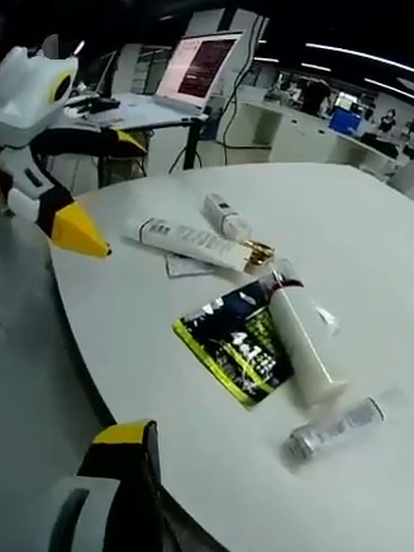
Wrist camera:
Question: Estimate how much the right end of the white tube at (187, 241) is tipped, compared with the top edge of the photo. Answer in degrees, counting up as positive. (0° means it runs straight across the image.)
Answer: -17

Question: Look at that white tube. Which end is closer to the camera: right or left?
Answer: right

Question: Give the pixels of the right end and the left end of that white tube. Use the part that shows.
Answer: (249, 260) and (126, 223)

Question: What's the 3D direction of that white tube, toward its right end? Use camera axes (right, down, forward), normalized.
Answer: [0.94, 0.30, -0.17]

